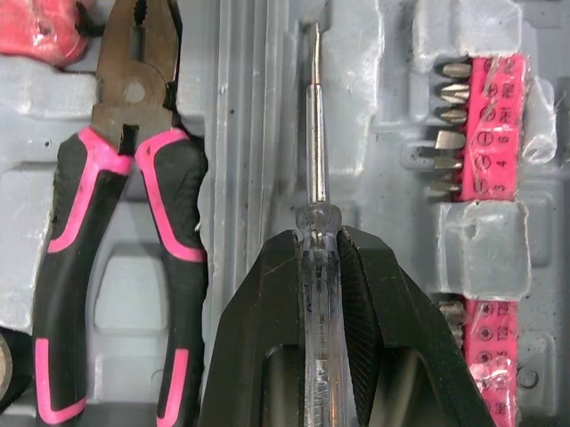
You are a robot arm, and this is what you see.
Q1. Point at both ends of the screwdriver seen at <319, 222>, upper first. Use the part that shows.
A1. <311, 24> and <326, 426>

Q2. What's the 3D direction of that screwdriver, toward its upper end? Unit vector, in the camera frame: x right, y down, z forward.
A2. [-0.02, -0.98, 0.19]

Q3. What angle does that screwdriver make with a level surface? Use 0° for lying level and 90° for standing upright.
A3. 9°

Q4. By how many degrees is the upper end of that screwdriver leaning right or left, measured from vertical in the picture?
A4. Left by 2°

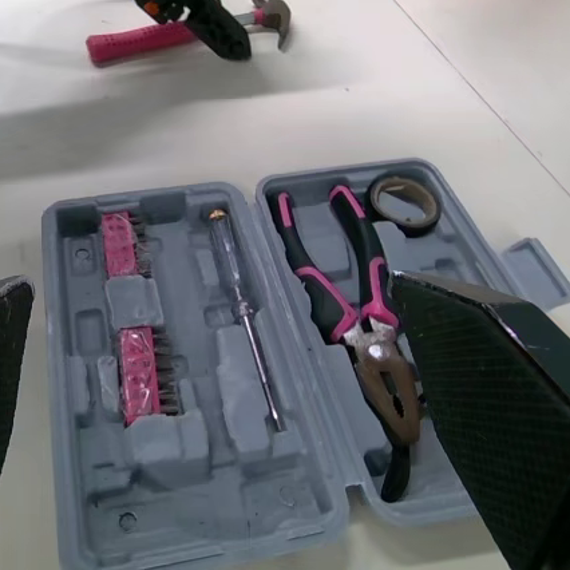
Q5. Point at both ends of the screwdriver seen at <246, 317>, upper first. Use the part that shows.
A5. <214, 209> and <279, 431>

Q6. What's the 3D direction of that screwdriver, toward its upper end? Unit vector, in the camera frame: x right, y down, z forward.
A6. [-0.29, -0.82, 0.50]

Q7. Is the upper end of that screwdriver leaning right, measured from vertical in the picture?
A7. No

